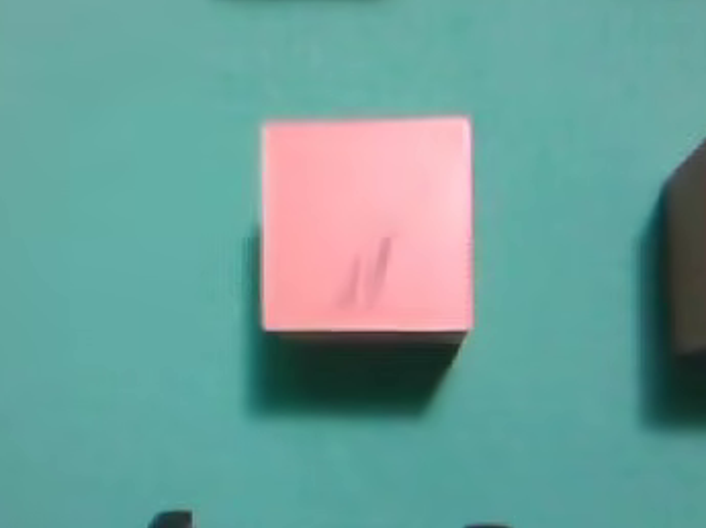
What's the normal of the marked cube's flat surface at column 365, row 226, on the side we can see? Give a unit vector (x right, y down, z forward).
(-0.07, -0.07, -1.00)
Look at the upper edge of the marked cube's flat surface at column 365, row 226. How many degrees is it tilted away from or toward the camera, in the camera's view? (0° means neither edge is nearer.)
away from the camera by 6°
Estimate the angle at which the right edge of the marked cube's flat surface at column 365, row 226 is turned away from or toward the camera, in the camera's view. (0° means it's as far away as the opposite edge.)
toward the camera by 3°
